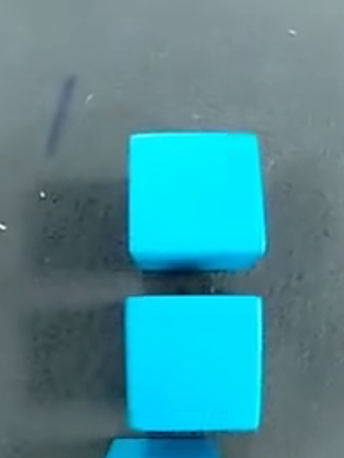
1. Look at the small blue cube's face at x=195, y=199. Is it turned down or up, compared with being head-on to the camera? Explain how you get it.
Normal (right, down, forward): [0.03, -0.22, -0.98]
Result: up
